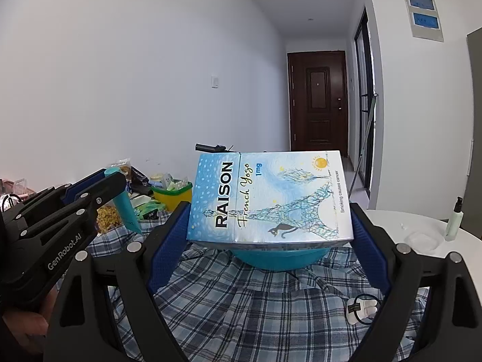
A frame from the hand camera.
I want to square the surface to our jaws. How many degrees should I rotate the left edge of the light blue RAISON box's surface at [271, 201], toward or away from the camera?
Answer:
Turn it toward the camera by 4 deg
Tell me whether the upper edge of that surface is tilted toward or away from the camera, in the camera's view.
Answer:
Away from the camera
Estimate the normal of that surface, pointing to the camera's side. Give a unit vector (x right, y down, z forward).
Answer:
[-0.17, -0.46, -0.87]
